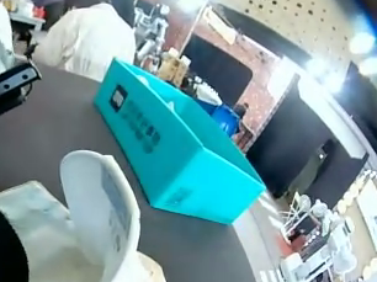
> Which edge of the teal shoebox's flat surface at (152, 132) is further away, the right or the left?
the left edge
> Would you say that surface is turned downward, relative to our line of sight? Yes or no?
no
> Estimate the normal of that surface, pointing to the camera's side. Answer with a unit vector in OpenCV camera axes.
x=-0.60, y=-0.28, z=-0.75
